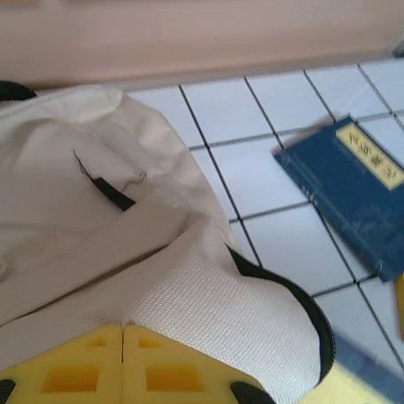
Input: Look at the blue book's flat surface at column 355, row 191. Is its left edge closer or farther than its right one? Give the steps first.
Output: Normal (right, down, forward): x=0.21, y=-0.44, z=-0.87
Result: Closer.
